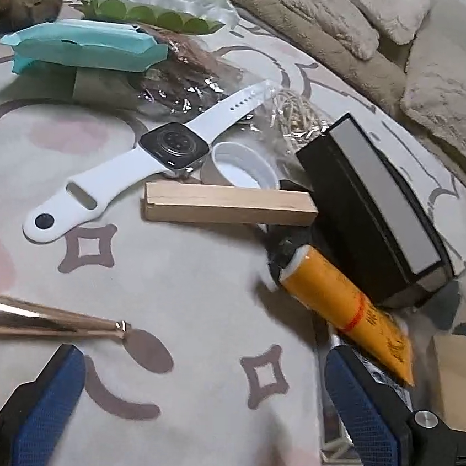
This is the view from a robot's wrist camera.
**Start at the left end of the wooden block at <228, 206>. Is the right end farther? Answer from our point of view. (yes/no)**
yes

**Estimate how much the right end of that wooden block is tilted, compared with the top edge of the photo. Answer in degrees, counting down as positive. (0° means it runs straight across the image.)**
3

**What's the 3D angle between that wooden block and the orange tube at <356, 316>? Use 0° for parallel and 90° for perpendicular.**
40°

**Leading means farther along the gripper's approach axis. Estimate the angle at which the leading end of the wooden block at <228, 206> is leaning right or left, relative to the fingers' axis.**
75° right

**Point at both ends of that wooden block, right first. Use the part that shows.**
<316, 211> and <140, 203>

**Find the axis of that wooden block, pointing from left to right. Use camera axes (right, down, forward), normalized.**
[0.94, 0.02, 0.34]

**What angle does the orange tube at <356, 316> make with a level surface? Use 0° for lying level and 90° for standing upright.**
3°

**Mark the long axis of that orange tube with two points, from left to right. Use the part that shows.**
<290, 259> and <419, 375>

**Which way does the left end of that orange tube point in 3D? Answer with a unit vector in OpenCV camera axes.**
[-0.78, -0.63, -0.07]

